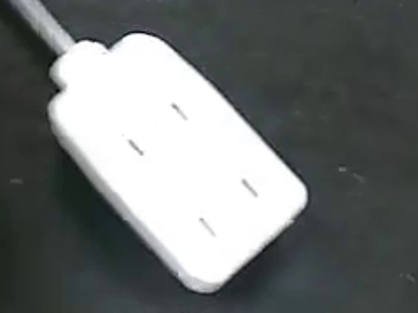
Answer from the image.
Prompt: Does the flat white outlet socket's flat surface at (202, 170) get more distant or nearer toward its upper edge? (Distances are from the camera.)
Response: more distant

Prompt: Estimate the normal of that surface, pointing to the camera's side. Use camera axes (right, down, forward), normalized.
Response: [0.13, -0.29, -0.95]

